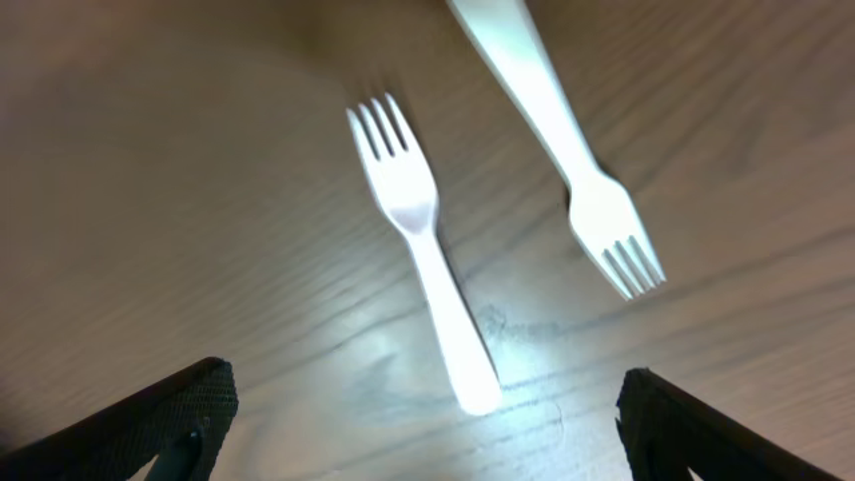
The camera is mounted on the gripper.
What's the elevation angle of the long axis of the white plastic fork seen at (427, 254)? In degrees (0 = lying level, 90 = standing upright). 1 degree
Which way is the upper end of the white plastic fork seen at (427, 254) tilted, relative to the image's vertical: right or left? left
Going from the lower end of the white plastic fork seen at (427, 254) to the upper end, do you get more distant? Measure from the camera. no
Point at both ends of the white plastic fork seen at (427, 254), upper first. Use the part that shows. (370, 100) and (485, 413)
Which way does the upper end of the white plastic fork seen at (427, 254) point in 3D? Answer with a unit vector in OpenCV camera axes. [-0.32, -0.88, -0.35]
